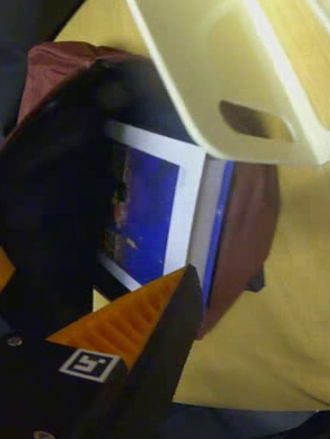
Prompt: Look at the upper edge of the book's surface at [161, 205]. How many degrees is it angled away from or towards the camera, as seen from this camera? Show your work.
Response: Normal (right, down, forward): [-0.75, 0.13, -0.64]
Result: towards the camera by 9°

